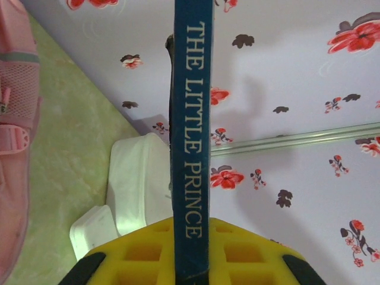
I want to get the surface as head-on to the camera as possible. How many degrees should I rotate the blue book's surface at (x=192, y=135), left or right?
turn it left by 2°

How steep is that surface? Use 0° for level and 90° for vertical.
76°

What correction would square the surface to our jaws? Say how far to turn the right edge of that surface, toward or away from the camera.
turn it toward the camera by 2°

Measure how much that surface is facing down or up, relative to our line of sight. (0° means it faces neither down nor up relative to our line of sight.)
down by 3°

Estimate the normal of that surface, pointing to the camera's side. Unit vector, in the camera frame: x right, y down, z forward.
[0.02, 0.09, -1.00]

